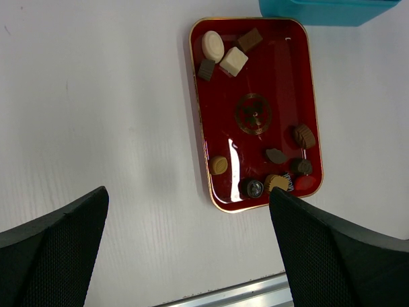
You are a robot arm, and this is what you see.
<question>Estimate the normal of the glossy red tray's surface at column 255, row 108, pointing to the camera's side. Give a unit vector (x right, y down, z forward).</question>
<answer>x=0.30, y=-0.03, z=-0.95</answer>
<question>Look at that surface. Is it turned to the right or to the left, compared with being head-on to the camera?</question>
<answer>right</answer>
